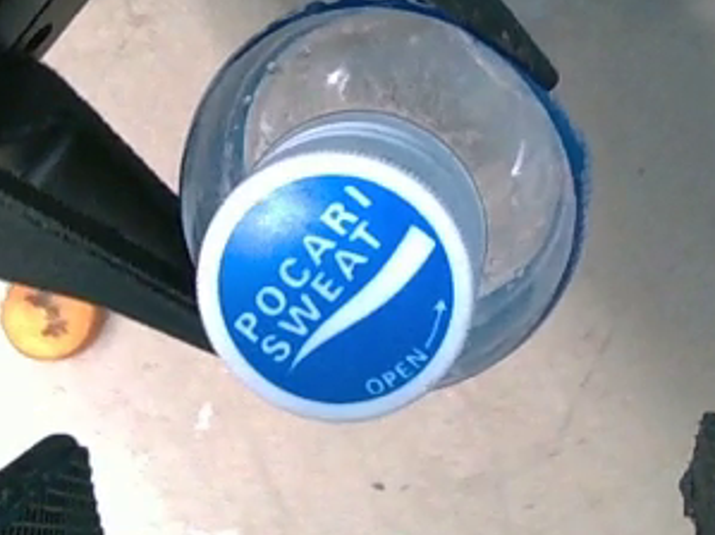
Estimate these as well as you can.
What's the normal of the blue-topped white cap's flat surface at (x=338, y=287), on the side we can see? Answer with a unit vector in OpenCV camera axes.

x=-0.13, y=0.27, z=-0.96

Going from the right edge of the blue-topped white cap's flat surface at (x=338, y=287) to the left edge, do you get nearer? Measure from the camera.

No.

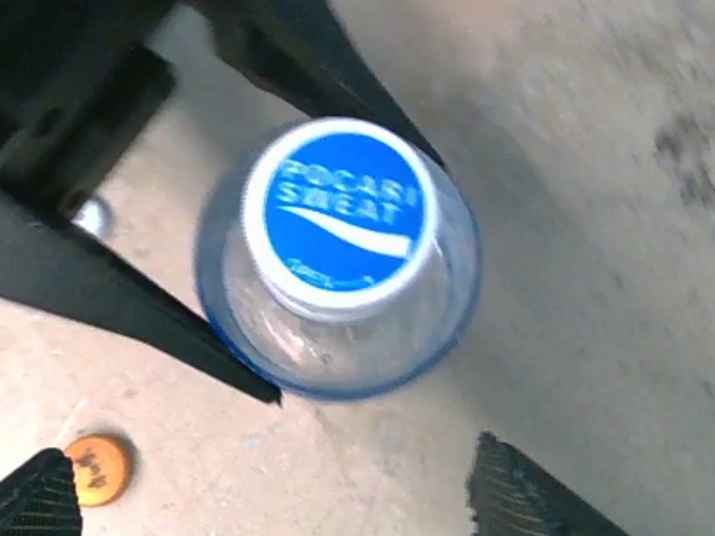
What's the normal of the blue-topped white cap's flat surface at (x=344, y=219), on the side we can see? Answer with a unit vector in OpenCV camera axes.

x=0.07, y=-0.10, z=-0.99

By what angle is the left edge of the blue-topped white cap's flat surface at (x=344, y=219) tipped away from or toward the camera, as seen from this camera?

3° toward.

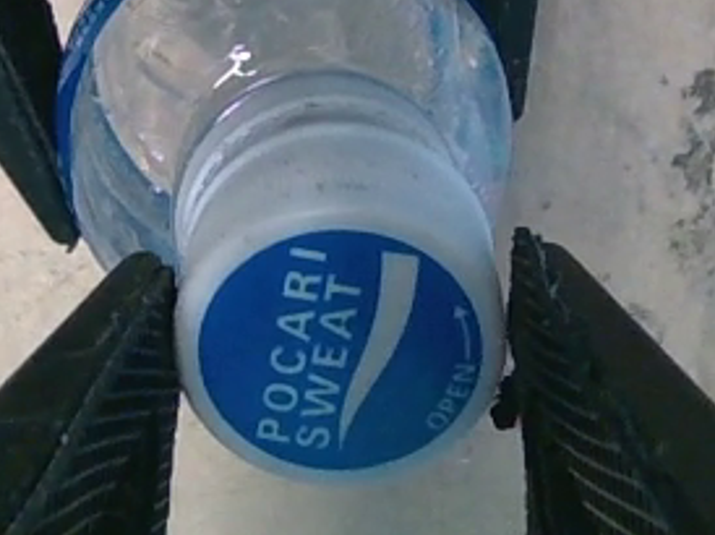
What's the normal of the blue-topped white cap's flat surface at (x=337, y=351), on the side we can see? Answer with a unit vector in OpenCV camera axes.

x=0.12, y=0.51, z=-0.85

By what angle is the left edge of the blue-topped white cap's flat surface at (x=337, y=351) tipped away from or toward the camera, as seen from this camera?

8° toward.

